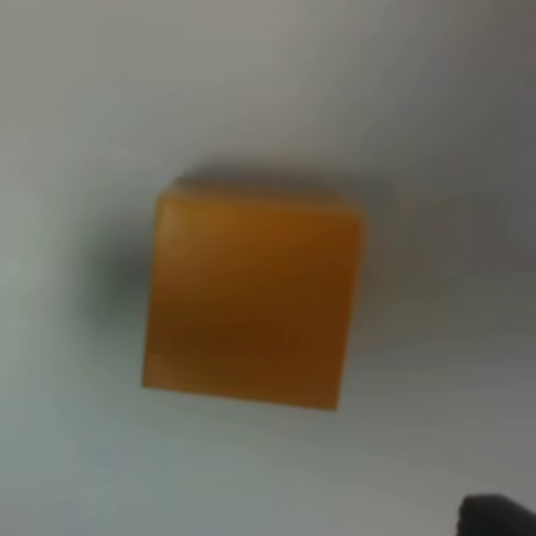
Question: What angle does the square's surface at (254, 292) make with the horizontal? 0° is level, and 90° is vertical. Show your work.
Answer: Normal (right, down, forward): (0.03, 0.09, -1.00)
Up: (0.04, 0.12, -0.99)
Result: 2 degrees

